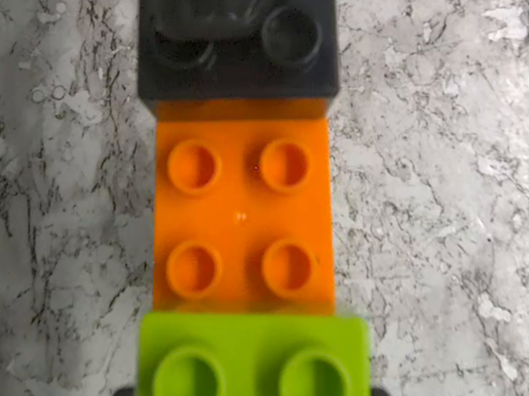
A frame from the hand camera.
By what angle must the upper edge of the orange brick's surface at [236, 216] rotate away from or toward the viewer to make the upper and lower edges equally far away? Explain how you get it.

Normal (right, down, forward): (0.03, -0.04, -1.00)
Result: Turn it toward the viewer by 1°

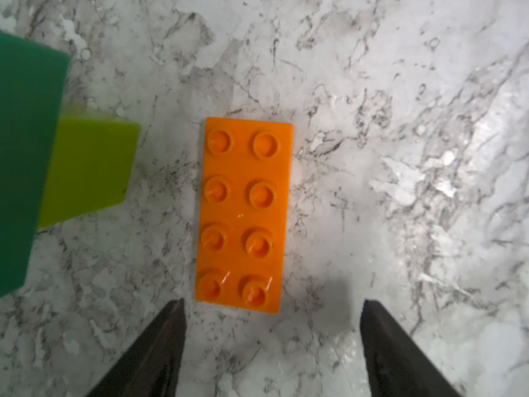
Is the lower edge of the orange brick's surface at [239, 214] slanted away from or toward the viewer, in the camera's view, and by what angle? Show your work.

Normal (right, down, forward): (-0.12, 0.20, -0.97)
Result: Away from the viewer by 15°

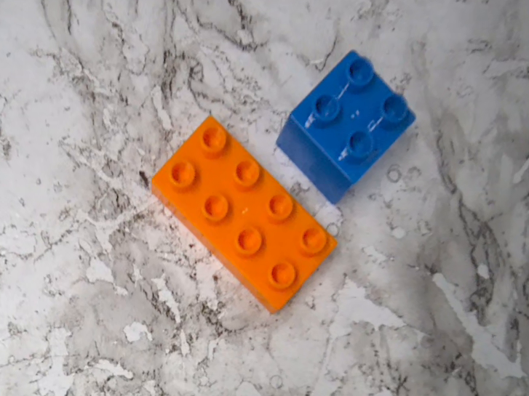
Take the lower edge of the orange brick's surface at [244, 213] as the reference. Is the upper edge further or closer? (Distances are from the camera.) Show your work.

Normal (right, down, forward): (0.22, -0.36, -0.91)
Result: Further

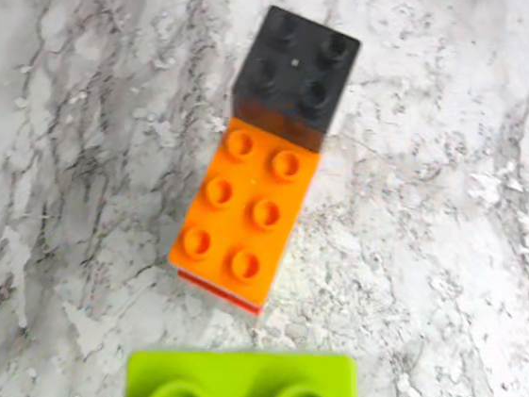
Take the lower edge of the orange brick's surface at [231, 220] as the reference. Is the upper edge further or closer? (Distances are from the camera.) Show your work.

Normal (right, down, forward): (0.10, -0.20, -0.97)
Result: Further

